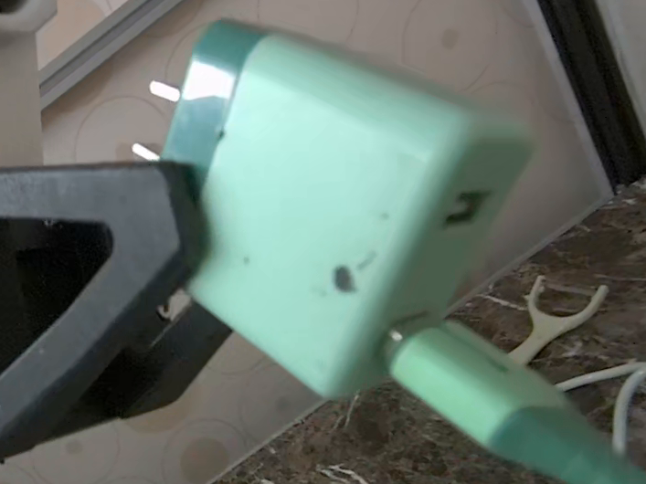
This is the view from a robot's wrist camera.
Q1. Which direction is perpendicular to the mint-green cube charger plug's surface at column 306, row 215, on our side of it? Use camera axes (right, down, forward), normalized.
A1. x=-0.49, y=0.09, z=-0.87

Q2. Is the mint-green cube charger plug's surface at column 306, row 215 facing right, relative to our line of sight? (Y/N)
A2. N

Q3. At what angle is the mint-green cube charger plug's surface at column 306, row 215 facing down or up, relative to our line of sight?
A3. 4 degrees down

